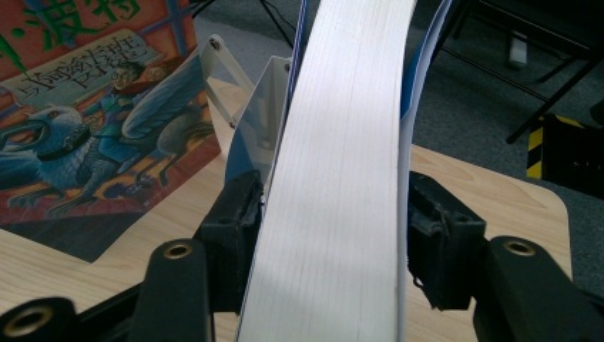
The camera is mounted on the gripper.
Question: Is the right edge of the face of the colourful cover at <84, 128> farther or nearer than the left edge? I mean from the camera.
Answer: farther

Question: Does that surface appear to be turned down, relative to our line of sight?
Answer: yes

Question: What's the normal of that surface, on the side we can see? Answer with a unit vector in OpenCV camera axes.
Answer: x=0.76, y=0.60, z=-0.24

